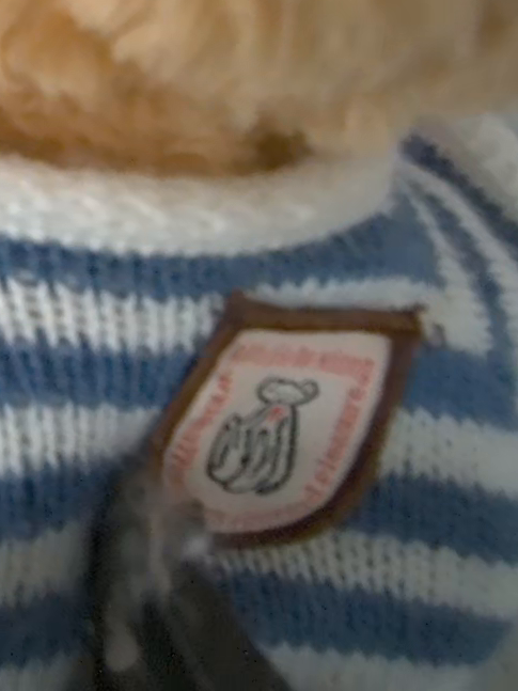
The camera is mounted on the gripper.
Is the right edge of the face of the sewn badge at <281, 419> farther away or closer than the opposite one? Farther away
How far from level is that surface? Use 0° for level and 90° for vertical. 46°
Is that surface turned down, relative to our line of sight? Yes
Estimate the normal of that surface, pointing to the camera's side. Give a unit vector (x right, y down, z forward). x=0.52, y=0.50, z=-0.69
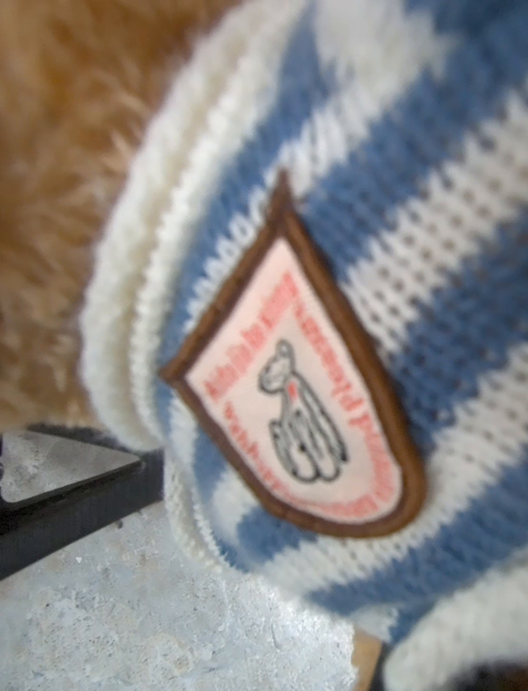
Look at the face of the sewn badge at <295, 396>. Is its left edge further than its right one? Yes
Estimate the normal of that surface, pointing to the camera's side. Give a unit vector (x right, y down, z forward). x=-0.68, y=0.26, z=-0.68
